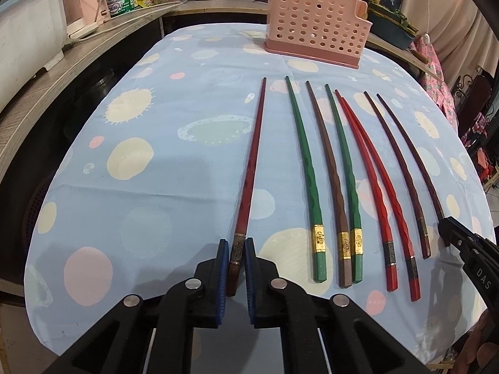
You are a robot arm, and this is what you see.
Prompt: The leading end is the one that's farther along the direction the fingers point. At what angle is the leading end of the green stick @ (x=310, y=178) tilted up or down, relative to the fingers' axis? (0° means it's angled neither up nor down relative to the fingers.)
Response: up by 45 degrees

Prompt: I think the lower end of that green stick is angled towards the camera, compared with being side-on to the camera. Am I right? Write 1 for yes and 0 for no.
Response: 1

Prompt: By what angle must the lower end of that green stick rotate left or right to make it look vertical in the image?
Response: turn it left by 10 degrees

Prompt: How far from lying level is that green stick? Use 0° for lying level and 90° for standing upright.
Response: 0 degrees

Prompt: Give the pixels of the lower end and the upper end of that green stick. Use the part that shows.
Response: (x=320, y=282) and (x=285, y=76)

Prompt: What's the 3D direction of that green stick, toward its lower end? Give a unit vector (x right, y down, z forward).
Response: [-0.01, 0.86, -0.51]

